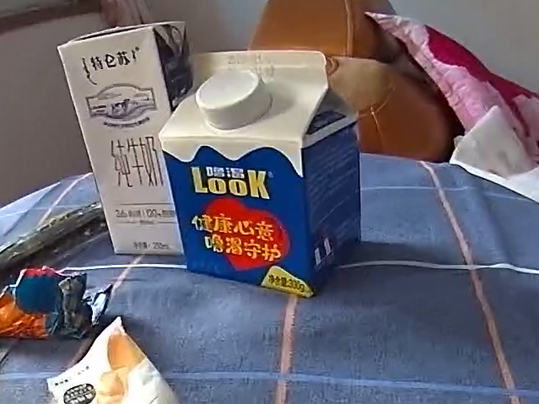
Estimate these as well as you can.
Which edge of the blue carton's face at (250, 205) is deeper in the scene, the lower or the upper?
The lower edge

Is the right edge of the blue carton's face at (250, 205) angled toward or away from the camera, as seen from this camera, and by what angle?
Toward the camera by 30 degrees

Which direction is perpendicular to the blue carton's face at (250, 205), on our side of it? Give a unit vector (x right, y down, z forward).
[-0.45, 0.33, -0.83]

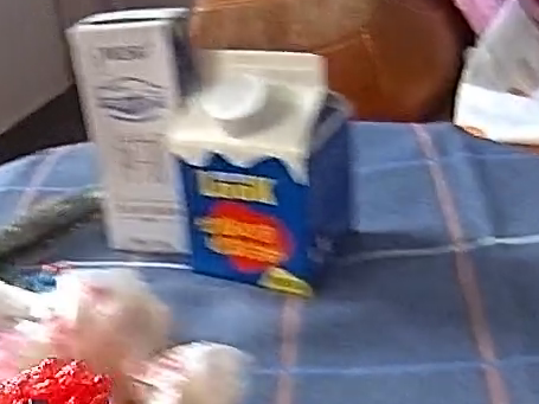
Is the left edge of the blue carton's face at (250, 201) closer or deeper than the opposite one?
Deeper

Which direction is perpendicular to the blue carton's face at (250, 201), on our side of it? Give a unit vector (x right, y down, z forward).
[-0.40, 0.40, -0.83]

